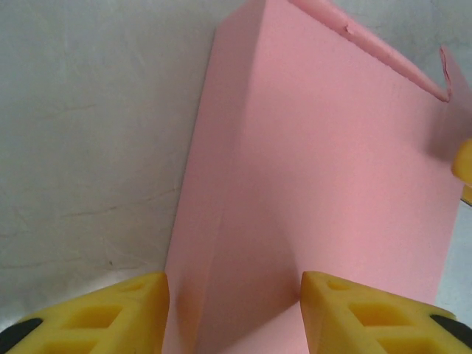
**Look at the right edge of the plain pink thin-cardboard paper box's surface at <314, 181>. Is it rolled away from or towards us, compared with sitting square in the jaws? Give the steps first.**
Normal (right, down, forward): (0.52, 0.10, -0.85)
Line between the fingertips: (1.00, -0.01, 0.01)
Result: away from us

